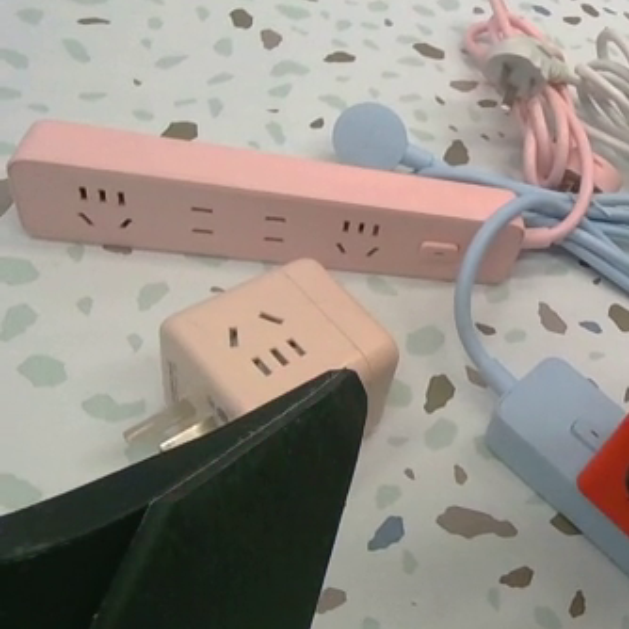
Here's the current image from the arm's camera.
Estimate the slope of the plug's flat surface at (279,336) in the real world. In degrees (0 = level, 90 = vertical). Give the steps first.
Normal (right, down, forward): [0.07, -0.61, -0.79]
Up: [0.08, -0.61, -0.79]
Result: 1 deg.
